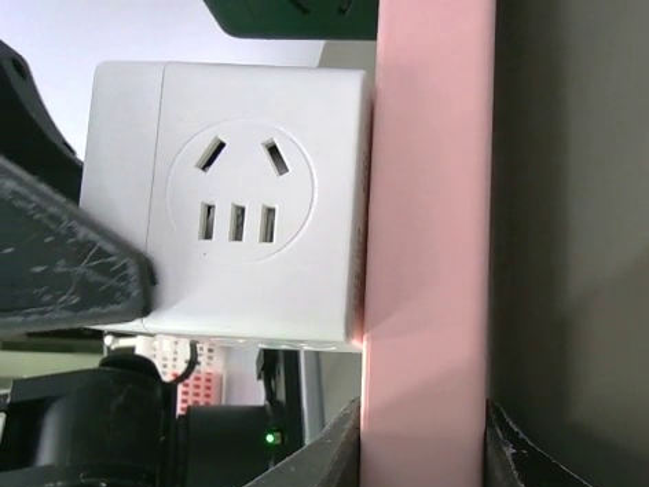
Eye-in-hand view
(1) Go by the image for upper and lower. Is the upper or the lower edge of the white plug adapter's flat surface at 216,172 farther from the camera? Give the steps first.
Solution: Normal (right, down, forward): [-0.23, -0.22, -0.95]
Result: upper
